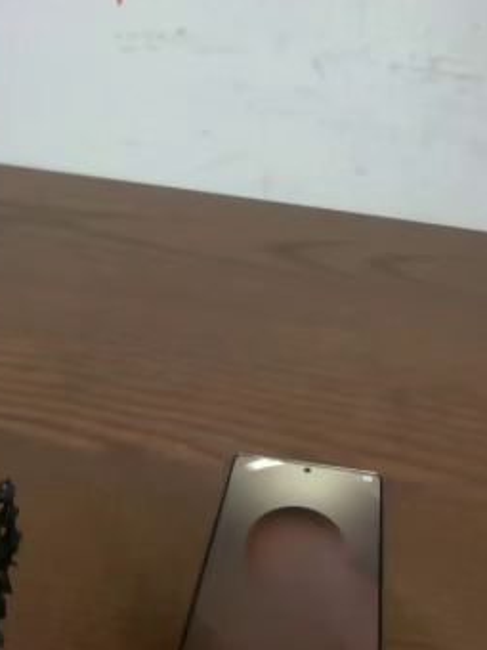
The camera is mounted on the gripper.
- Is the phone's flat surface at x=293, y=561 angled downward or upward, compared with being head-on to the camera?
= Upward
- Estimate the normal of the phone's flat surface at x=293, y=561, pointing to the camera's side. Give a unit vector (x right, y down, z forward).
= x=0.06, y=-0.80, z=-0.59
